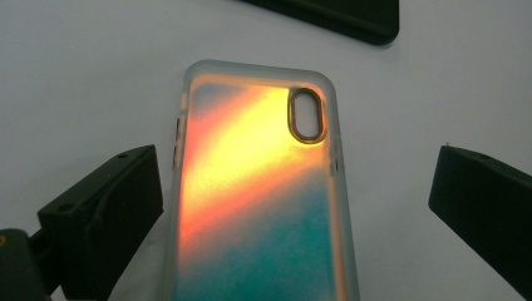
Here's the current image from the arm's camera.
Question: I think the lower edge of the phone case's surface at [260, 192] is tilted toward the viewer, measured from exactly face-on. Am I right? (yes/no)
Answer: Yes

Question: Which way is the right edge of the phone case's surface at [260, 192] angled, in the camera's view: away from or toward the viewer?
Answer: Away

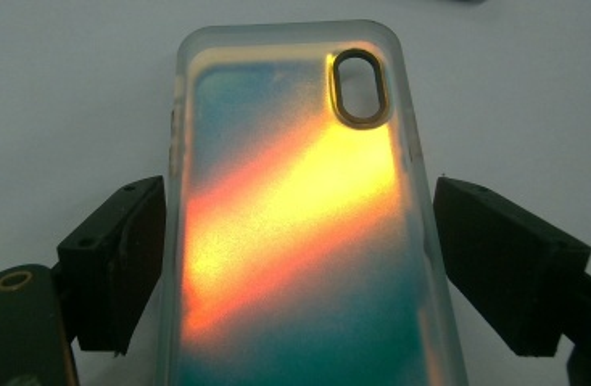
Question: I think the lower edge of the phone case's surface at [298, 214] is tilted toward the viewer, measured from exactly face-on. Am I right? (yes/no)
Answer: Yes

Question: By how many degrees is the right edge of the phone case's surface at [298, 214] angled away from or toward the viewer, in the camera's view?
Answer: 5 deg away

